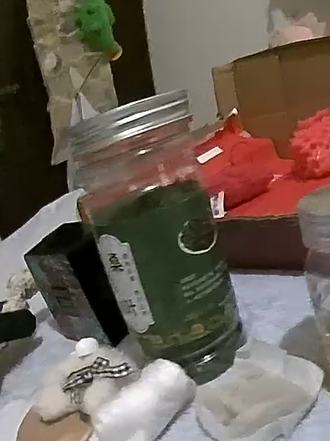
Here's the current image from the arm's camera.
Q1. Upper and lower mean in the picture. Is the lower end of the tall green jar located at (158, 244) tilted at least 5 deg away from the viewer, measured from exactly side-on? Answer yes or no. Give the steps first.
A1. Ends: lower (212, 379); upper (121, 105)
Axis, upper to lower (right, down, forward): [0.32, 0.93, 0.19]
Result: yes

